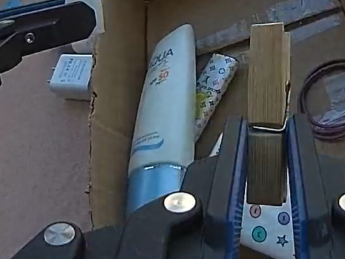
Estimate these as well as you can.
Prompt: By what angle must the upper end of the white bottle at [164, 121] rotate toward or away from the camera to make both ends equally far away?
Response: turn it 34 degrees toward the camera

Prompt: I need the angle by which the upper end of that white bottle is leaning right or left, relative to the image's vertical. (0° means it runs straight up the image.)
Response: 9 degrees right

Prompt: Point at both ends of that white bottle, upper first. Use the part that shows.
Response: [182, 23] and [149, 219]

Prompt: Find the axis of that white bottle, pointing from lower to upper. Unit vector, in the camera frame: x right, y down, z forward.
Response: x=0.14, y=-0.85, z=0.51

